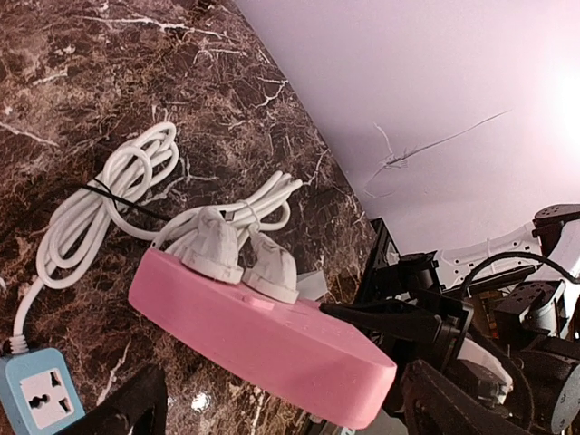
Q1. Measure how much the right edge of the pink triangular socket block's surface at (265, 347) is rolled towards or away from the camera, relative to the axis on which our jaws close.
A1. Towards by 11 degrees

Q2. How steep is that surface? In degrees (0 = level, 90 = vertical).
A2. 63 degrees

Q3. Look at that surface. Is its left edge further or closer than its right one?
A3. Further

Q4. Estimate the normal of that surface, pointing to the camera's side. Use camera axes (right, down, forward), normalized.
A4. [-0.19, -0.20, -0.96]

